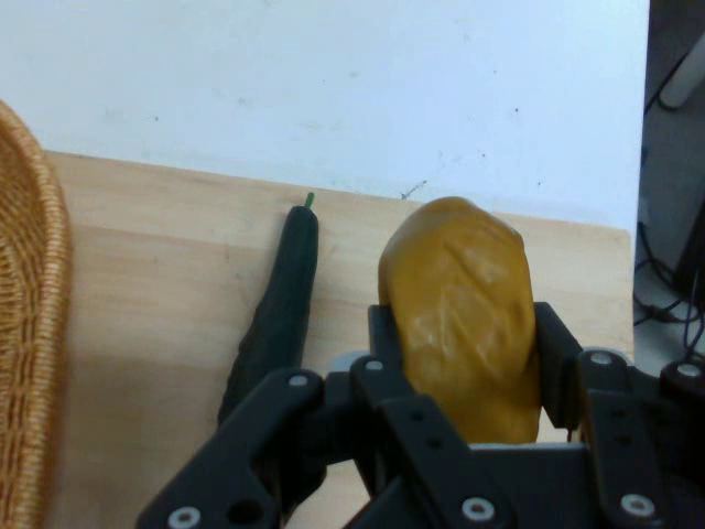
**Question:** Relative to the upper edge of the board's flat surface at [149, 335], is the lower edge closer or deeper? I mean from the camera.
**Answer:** Closer

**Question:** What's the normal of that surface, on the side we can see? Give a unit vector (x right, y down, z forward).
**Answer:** x=0.06, y=-0.38, z=-0.92

